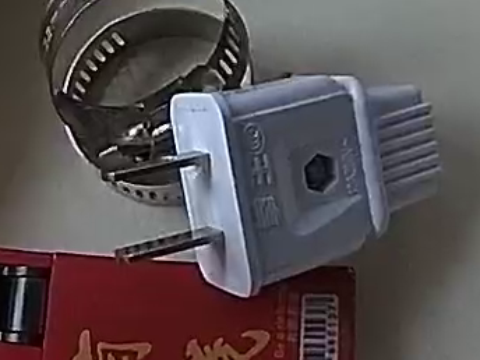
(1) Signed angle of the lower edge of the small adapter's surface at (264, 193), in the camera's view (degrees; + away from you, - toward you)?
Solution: 6
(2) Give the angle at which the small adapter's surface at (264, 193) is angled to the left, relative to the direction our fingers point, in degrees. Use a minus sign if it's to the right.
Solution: -32
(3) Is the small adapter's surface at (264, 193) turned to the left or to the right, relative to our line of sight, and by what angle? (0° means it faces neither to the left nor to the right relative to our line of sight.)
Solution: 32° to the right.
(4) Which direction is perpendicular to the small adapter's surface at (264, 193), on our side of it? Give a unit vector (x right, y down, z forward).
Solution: [0.50, 0.08, -0.86]
